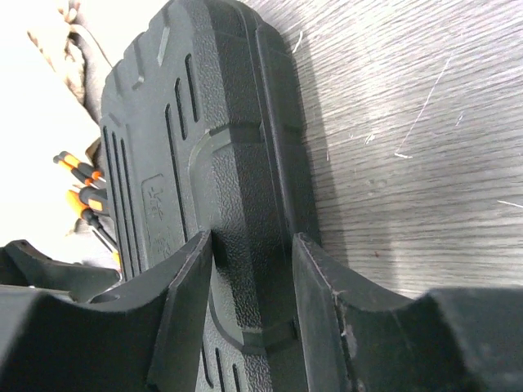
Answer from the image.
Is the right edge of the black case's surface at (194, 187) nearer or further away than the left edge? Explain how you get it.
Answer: Normal (right, down, forward): (-0.70, 0.07, -0.71)
Result: nearer
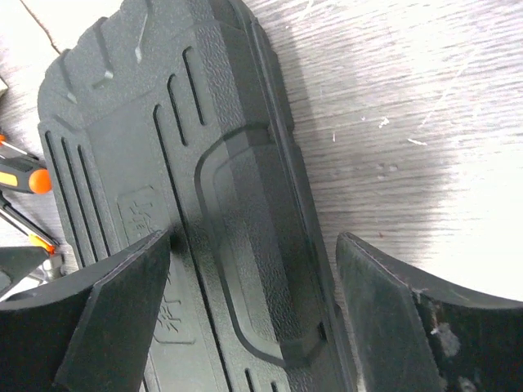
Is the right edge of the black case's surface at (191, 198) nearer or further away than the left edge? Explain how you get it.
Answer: Normal (right, down, forward): (-0.46, 0.15, -0.87)
Result: nearer
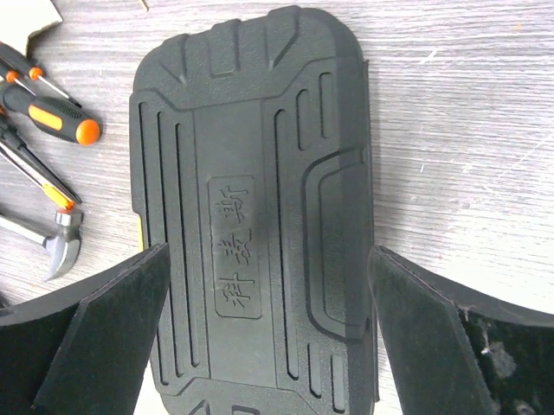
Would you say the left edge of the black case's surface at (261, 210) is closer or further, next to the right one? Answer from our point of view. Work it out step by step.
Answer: Normal (right, down, forward): (-0.33, 0.06, -0.94)
Result: further
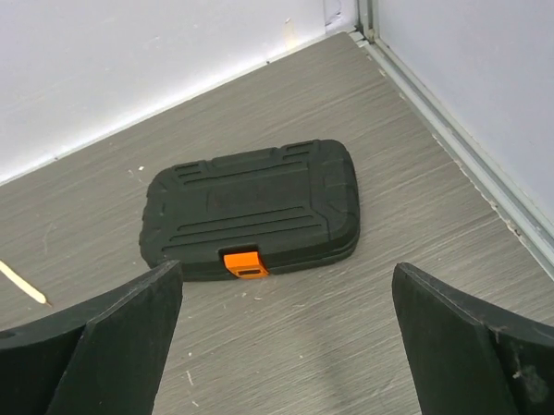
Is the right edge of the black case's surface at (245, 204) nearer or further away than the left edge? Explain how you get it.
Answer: Normal (right, down, forward): (-0.25, -0.51, -0.82)
Result: nearer
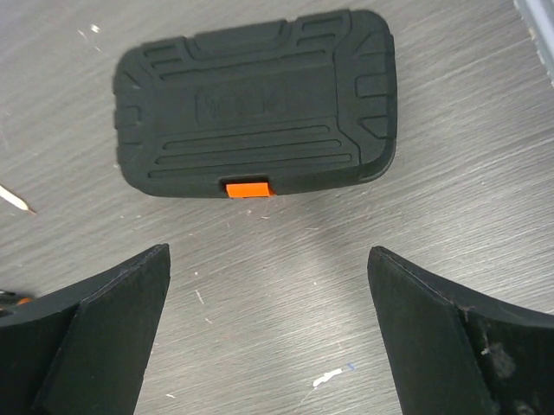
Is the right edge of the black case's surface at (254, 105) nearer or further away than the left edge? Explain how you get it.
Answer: Normal (right, down, forward): (-0.20, -0.02, -0.98)
Result: nearer
